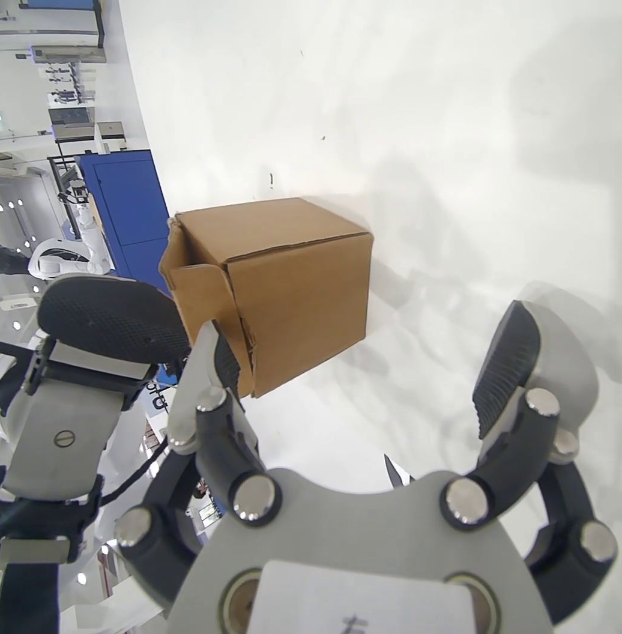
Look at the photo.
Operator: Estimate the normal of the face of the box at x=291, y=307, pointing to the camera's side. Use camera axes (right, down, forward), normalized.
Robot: [0.54, 0.45, -0.71]
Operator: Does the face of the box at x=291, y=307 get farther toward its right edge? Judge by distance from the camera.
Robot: yes
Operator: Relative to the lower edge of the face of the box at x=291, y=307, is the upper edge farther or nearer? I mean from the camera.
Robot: nearer
